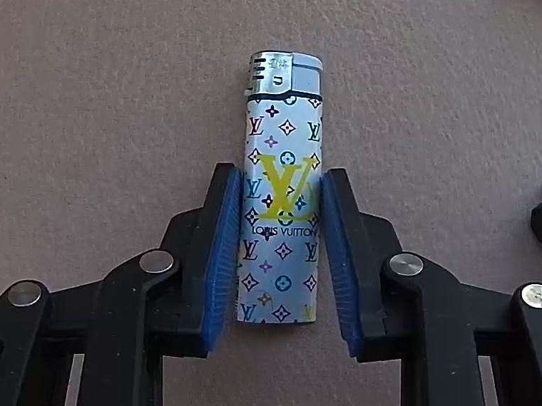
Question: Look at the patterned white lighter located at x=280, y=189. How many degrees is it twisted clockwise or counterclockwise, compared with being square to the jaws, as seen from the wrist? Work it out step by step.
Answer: Ends: upper x=287, y=51; lower x=272, y=326
Axis, lower to upper (right, down, forward): (0.06, -1.00, 0.07)
Fingers: (0.01, -0.55, 0.83)
Result: CW by 4 deg

